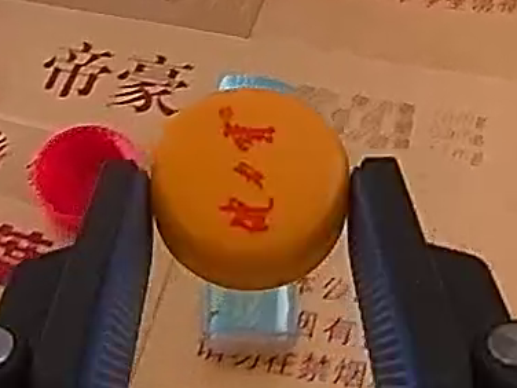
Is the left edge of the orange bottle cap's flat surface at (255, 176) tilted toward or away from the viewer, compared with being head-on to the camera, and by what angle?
Toward by 3 degrees.
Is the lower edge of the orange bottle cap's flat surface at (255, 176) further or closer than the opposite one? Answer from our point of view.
Closer.
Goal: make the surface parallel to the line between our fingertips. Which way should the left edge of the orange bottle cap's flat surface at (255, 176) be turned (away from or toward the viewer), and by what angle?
Turn it away from the viewer by 2 degrees.
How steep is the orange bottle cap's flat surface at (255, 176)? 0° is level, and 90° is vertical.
15 degrees.
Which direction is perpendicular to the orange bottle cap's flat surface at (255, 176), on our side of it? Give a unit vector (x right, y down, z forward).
[0.05, -0.34, -0.94]
